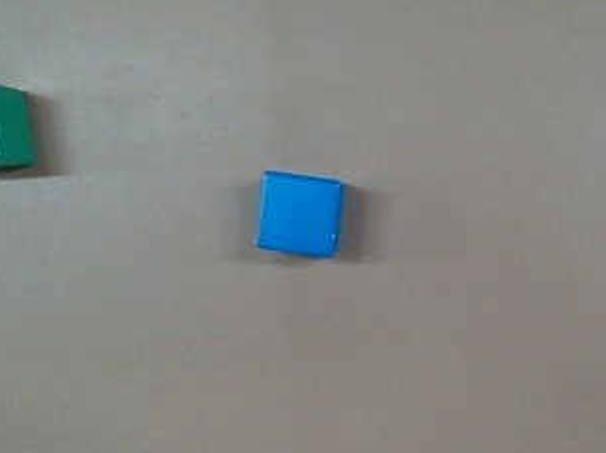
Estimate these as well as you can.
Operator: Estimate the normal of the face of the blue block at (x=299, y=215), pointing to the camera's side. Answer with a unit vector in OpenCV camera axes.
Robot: x=-0.14, y=0.07, z=-0.99
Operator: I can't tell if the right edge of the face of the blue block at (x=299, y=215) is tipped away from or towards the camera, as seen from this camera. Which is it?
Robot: Towards.
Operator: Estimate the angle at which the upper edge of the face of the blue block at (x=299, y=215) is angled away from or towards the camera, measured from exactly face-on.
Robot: Towards by 3°.
